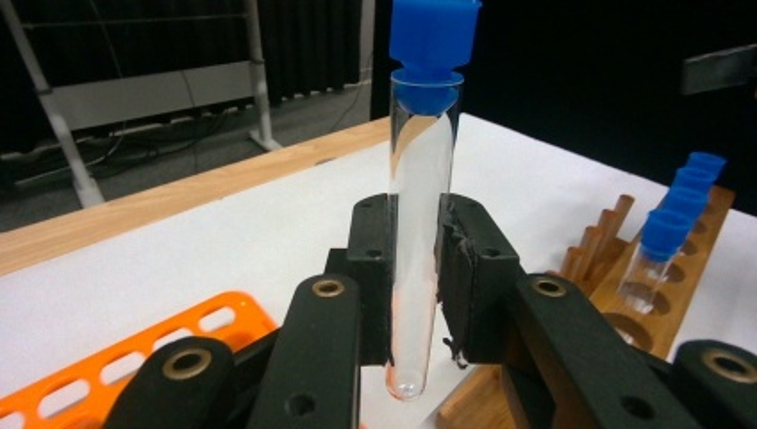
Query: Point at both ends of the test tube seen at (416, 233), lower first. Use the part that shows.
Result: (408, 400) and (424, 71)
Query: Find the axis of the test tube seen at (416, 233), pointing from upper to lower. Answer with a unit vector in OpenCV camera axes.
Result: [0.01, 0.86, 0.51]
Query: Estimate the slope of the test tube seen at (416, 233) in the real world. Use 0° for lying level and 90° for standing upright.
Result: 84 degrees
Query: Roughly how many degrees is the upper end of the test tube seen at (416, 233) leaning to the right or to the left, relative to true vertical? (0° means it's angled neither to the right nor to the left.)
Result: 4 degrees left
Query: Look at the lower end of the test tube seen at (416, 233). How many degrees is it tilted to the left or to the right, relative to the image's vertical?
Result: 3 degrees left
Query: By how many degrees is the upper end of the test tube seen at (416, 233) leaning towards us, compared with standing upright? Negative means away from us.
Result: -4
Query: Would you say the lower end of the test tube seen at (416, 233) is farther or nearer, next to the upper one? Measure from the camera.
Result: farther
